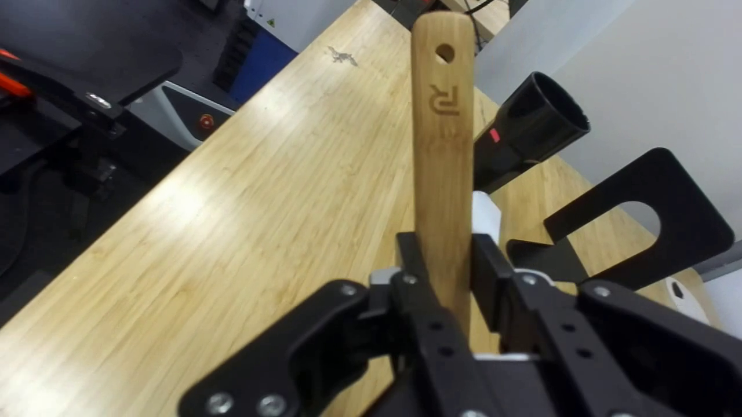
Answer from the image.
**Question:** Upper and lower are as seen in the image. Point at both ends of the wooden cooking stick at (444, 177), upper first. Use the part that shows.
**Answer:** (438, 11) and (449, 333)

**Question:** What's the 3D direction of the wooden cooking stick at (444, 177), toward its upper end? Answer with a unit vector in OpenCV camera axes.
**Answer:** [-0.06, -0.99, -0.14]

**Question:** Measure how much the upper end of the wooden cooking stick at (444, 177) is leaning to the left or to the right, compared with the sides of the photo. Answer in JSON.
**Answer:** {"direction": "left", "degrees": 2}

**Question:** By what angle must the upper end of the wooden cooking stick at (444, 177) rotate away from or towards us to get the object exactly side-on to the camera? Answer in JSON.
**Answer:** {"turn": "away", "degrees": 5}

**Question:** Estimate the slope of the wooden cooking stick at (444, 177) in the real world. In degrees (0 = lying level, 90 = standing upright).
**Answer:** 36°

